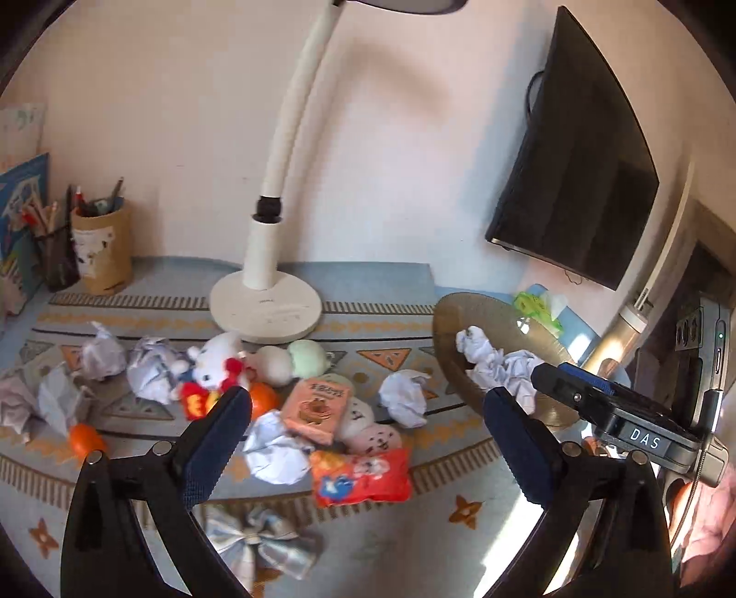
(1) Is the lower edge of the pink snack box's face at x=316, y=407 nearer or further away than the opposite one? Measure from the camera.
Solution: nearer
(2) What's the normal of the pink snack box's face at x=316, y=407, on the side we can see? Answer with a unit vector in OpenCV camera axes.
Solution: x=0.13, y=-0.86, z=-0.50
